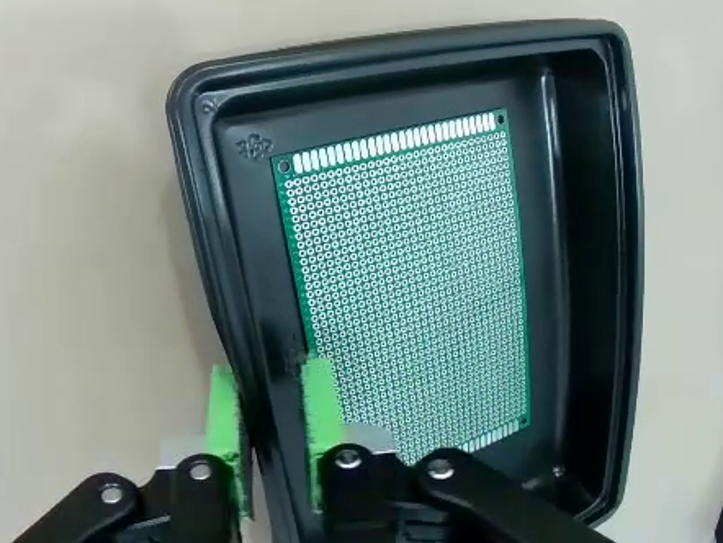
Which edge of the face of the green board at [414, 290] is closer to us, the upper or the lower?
Upper.
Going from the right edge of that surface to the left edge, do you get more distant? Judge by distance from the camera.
No.
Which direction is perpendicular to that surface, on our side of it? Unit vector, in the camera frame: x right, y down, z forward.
(0.42, 0.24, -0.88)
